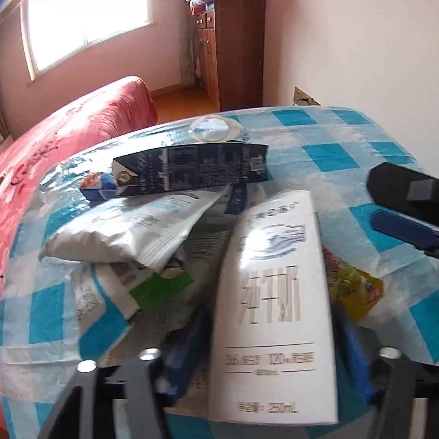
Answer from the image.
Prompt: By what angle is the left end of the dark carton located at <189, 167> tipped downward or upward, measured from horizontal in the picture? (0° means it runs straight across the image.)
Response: downward by 6°

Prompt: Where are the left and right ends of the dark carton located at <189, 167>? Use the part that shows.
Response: <112, 178> and <268, 163>

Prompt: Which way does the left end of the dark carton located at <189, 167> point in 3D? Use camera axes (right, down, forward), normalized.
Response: x=-0.97, y=0.13, z=-0.23

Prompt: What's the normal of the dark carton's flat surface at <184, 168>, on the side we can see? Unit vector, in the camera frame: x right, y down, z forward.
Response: x=0.26, y=0.33, z=-0.91

